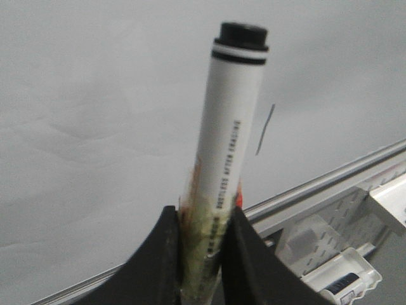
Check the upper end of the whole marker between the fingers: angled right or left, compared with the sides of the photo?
right
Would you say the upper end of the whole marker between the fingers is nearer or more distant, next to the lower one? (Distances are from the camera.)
nearer
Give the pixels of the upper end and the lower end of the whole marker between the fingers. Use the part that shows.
242,23 and 191,303
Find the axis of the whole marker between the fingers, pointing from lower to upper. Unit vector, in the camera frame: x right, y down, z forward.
x=0.14, y=-0.89, z=-0.44
